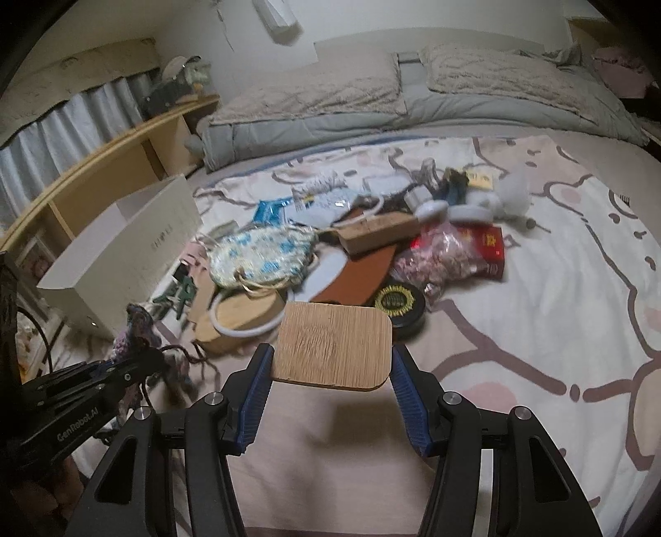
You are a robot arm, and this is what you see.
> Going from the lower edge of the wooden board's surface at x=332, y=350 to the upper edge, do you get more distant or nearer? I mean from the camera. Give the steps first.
Normal (right, down, forward): x=-0.09, y=-0.61, z=-0.79
Result: More distant.
